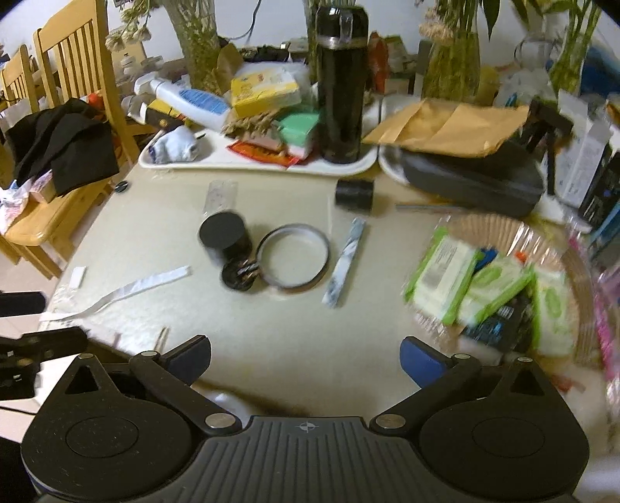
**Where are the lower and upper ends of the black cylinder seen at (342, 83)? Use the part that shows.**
(338, 163) and (345, 5)

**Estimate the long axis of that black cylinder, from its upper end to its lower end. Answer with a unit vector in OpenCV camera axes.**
[0.02, 0.52, 0.85]

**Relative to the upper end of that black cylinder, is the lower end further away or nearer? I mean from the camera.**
further away

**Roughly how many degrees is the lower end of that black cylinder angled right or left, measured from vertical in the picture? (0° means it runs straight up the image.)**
2 degrees left

